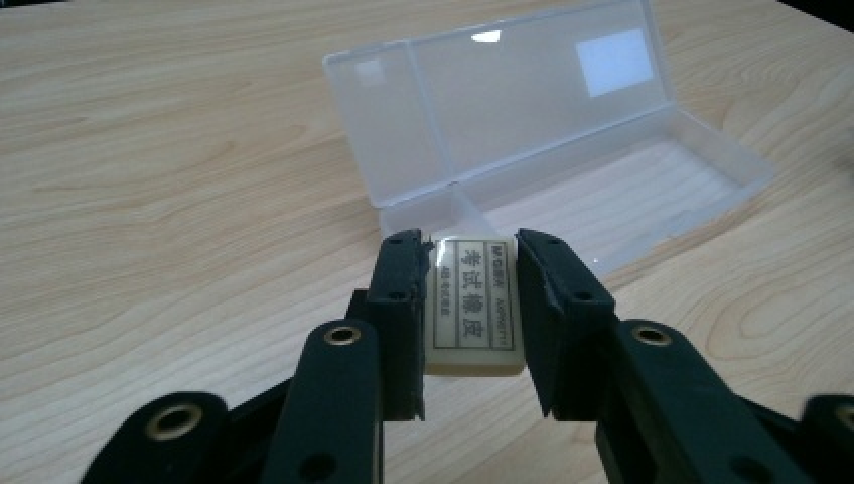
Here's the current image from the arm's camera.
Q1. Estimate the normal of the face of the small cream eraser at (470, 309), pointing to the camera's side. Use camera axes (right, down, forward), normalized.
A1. (0.05, -0.59, -0.81)

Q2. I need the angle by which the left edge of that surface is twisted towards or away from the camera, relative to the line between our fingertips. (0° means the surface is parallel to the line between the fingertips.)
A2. 3 degrees towards the camera

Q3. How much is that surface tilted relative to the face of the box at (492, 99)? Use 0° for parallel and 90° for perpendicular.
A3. 44 degrees

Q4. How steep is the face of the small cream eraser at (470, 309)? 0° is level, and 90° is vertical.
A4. 4 degrees

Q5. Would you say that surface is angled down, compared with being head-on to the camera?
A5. No

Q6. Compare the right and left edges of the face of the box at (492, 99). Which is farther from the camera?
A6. The right edge

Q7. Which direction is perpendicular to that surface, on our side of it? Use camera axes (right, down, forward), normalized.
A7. (0.42, 0.05, -0.91)

